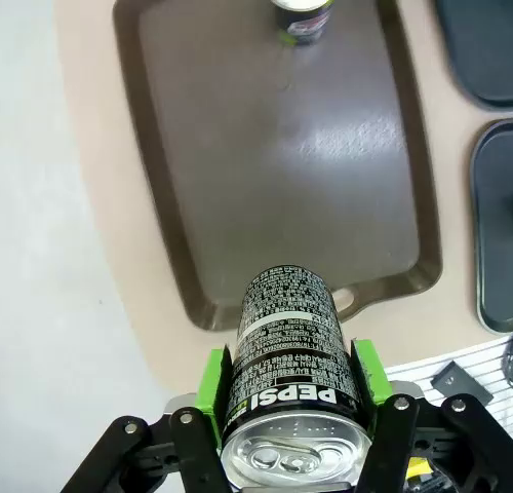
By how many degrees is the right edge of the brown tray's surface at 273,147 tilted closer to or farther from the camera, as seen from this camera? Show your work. Normal (right, down, forward): (-0.11, 0.30, -0.95)
Result: Closer by 4°
